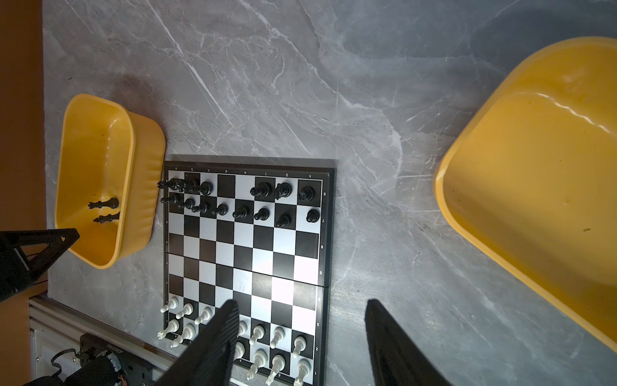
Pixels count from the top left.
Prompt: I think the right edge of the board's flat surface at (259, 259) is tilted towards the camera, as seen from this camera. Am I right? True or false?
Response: true

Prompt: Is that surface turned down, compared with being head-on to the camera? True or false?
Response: true

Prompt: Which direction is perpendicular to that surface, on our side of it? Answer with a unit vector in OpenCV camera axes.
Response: (-0.28, 0.08, -0.96)

